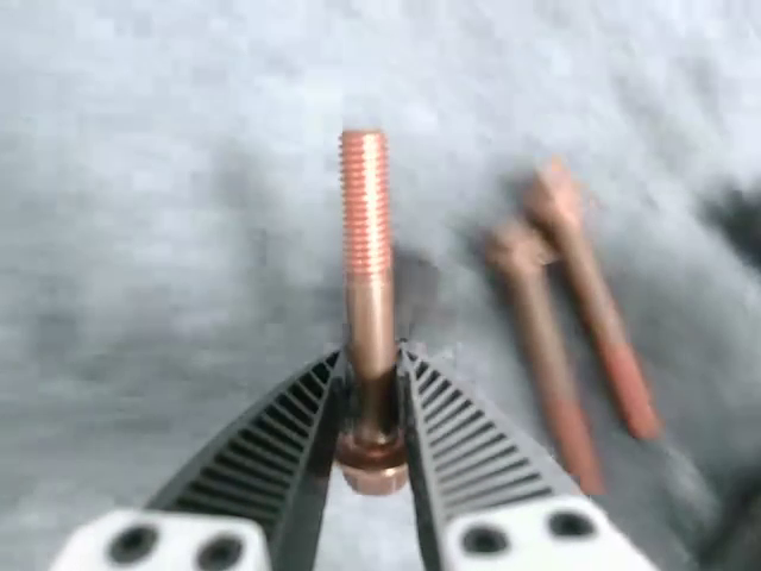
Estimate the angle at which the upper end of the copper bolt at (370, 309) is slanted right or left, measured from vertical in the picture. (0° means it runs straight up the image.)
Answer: 2 degrees left
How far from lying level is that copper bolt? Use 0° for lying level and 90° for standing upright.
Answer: 12 degrees
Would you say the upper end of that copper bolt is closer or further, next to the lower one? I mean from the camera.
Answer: closer
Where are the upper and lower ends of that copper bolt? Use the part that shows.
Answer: (366, 131) and (375, 494)
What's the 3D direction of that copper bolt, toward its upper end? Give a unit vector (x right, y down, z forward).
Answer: (-0.02, -0.99, -0.16)
